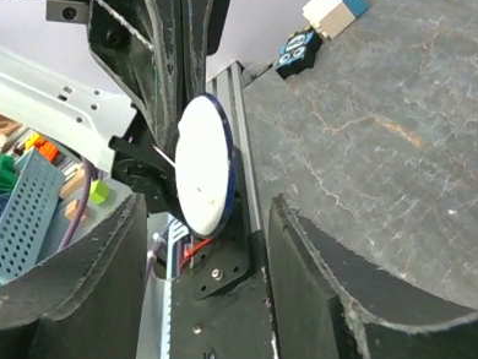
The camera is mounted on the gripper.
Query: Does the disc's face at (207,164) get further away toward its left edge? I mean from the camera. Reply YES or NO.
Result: YES
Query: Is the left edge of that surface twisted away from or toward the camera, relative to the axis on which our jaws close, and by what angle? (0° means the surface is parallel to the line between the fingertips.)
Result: Away by 61 degrees.
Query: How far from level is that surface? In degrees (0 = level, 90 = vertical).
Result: 34 degrees.
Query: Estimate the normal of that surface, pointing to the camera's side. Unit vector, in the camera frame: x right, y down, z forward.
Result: (-0.85, -0.04, -0.52)
